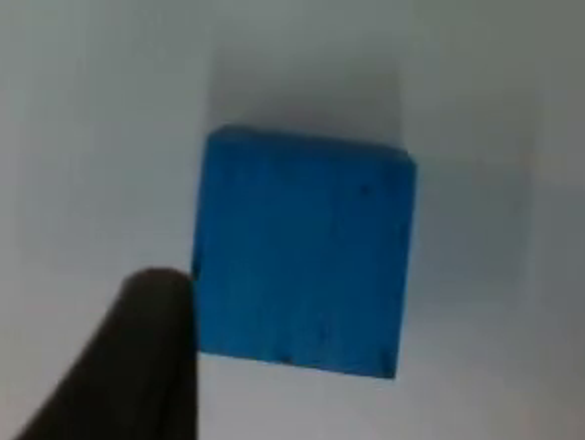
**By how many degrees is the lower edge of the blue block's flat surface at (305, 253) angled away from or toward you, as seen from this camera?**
7 deg away

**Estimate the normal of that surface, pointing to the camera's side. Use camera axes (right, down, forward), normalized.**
(-0.01, 0.10, -0.99)

